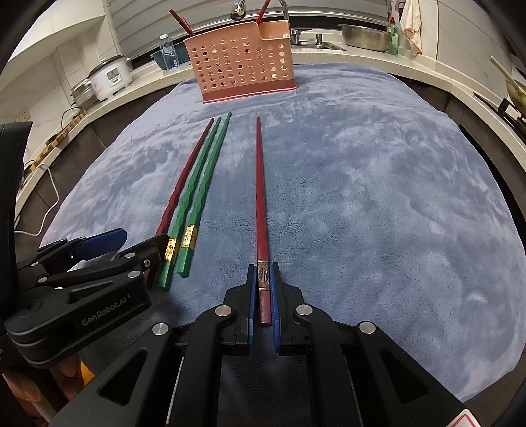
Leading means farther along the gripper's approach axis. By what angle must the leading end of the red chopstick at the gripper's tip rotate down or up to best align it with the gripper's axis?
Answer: Turn it down by 38 degrees.
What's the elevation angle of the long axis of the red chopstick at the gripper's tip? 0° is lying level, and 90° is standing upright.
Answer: 2 degrees.
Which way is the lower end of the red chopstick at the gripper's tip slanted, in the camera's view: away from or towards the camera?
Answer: Towards the camera.
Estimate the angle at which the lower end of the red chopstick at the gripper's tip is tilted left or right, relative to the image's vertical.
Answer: Right by 2 degrees.
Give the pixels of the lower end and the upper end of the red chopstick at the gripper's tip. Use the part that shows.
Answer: [265, 326] and [258, 116]
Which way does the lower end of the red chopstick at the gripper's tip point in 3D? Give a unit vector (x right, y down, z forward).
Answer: [0.03, 0.77, -0.64]
